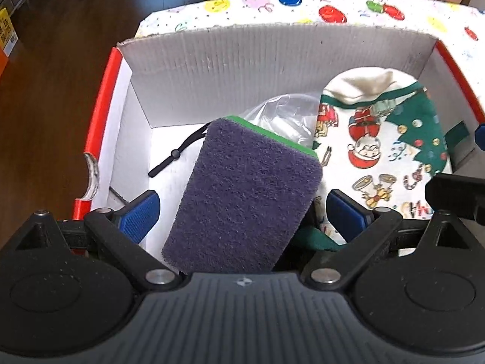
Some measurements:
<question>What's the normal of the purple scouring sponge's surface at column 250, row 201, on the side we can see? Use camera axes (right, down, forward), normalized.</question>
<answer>x=-0.20, y=0.09, z=-0.98</answer>
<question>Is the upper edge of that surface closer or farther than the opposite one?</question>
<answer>Closer</answer>
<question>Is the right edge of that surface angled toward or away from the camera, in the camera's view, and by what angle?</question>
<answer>Toward by 10 deg</answer>
